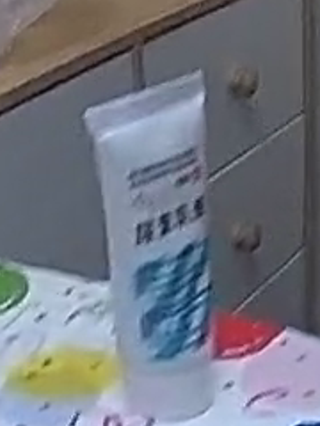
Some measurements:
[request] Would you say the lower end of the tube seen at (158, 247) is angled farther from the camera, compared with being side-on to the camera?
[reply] Yep.
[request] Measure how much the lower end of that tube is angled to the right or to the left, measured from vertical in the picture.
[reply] 4° right.
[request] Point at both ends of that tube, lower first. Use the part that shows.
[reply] (171, 421) and (144, 74)
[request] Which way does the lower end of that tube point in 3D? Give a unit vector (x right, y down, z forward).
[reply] x=0.06, y=0.95, z=0.30
